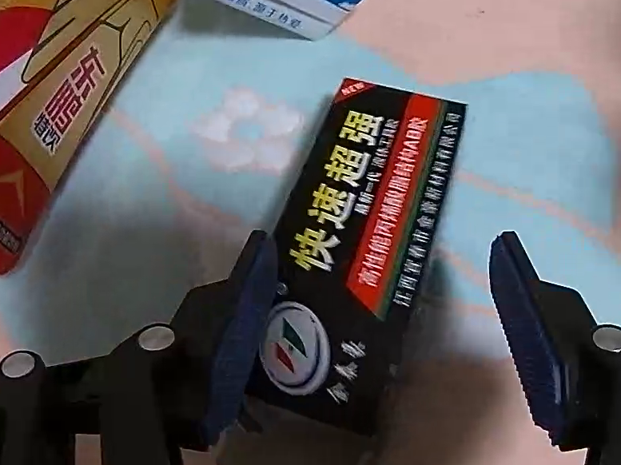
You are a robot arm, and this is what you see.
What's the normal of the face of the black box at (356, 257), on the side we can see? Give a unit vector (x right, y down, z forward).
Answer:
x=-0.11, y=-0.35, z=-0.93
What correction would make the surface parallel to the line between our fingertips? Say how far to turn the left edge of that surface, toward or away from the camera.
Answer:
0°
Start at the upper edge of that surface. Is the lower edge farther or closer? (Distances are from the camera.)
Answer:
Closer
